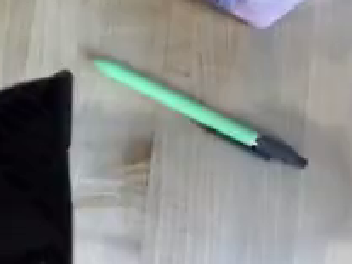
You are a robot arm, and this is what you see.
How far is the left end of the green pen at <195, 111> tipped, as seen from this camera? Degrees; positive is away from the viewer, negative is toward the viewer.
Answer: 1
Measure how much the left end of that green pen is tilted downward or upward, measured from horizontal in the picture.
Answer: Upward by 26 degrees
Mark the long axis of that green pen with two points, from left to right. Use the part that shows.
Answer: <93, 60> and <306, 165>
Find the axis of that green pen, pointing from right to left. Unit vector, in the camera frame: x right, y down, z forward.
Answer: x=-0.89, y=-0.45, z=0.02
